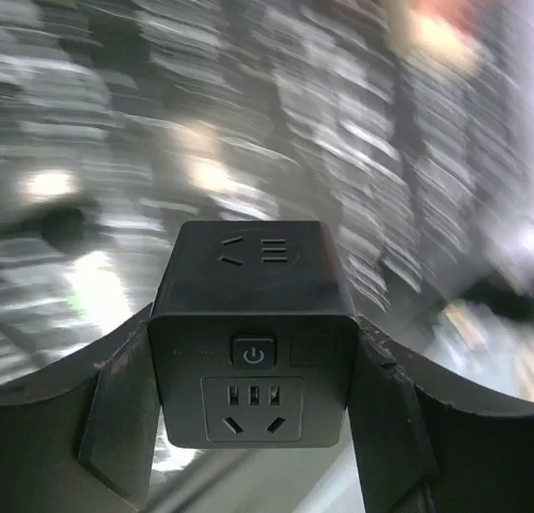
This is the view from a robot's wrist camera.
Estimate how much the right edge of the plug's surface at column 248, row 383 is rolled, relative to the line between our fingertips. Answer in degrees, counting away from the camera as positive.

0

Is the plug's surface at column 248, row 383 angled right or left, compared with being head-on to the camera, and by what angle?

2 degrees left

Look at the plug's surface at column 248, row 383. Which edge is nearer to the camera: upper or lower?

upper

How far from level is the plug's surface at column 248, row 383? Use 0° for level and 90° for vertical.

39 degrees

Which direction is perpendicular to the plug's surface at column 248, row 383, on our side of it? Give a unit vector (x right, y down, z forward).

[0.01, 0.44, -0.90]

